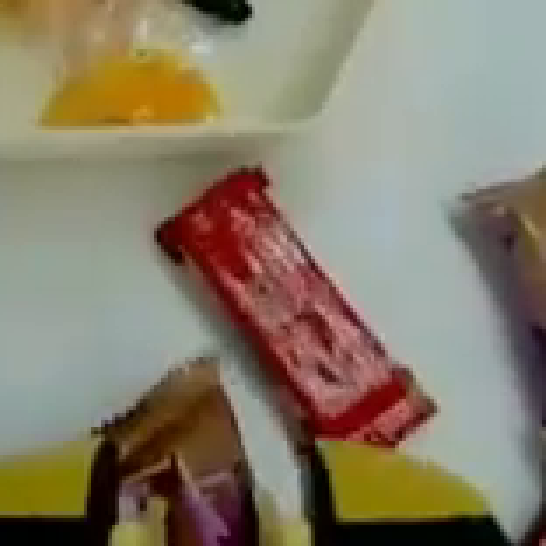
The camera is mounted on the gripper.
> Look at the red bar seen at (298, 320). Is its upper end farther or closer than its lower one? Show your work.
Ends: upper (203, 194); lower (395, 445)
Axis, lower to upper (right, down, forward): [-0.59, -0.78, 0.23]
Result: Farther
